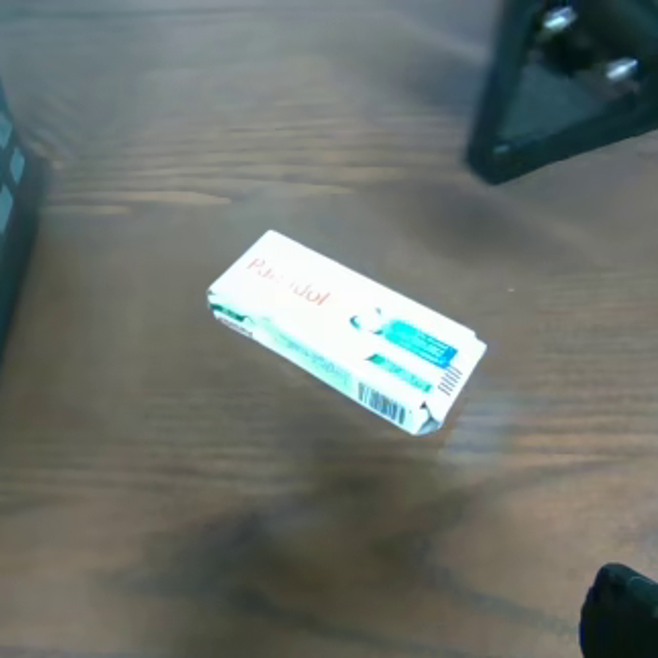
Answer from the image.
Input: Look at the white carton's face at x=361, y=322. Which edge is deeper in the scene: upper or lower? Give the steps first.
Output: Normal (right, down, forward): (-0.07, -0.55, -0.83)
Result: Upper.
